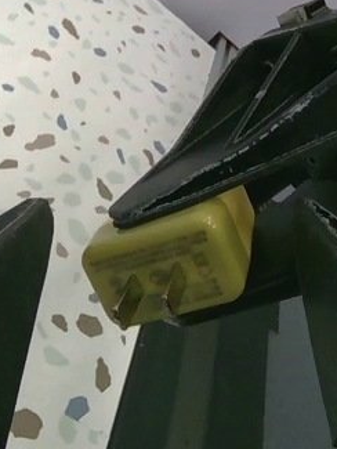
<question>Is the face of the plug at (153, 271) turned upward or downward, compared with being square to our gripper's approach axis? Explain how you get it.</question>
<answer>Normal (right, down, forward): x=-0.22, y=0.47, z=-0.85
Fingers: x=0.03, y=-0.86, z=0.51
Result: upward</answer>
